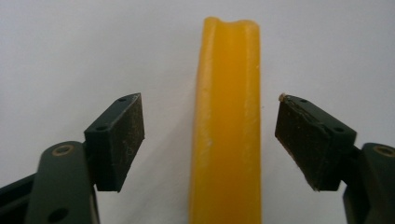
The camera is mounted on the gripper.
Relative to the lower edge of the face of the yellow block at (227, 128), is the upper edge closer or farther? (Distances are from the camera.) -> farther
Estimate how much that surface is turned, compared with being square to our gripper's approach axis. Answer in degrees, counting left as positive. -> -2
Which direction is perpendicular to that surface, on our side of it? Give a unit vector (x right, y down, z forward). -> (0.03, -0.23, -0.97)
